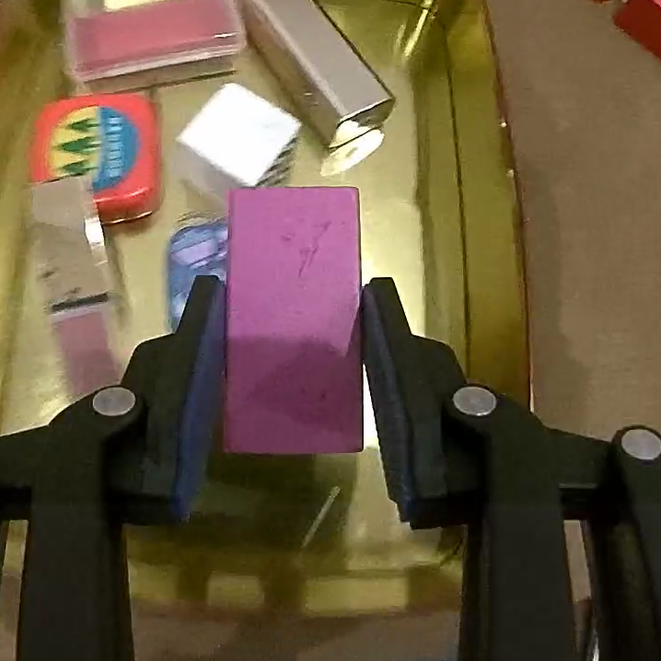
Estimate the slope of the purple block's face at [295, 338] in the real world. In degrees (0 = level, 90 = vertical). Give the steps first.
Normal (right, down, forward): (0.05, 0.03, -1.00)
Up: (0.07, -0.08, -0.99)
Result: 6 degrees

